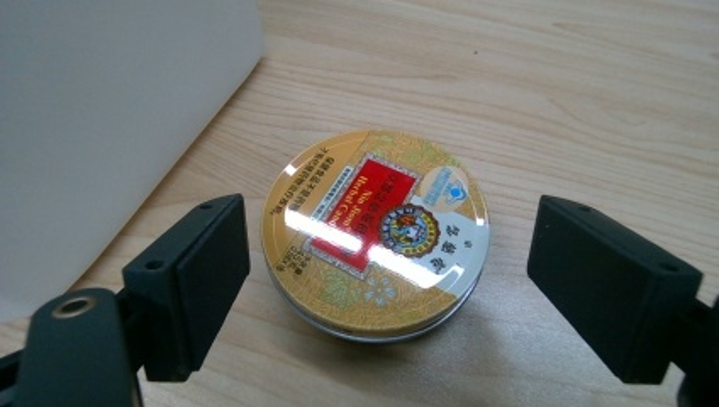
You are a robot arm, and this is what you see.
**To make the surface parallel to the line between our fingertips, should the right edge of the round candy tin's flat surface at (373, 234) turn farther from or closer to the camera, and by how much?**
Turn it farther from the camera by 2°.

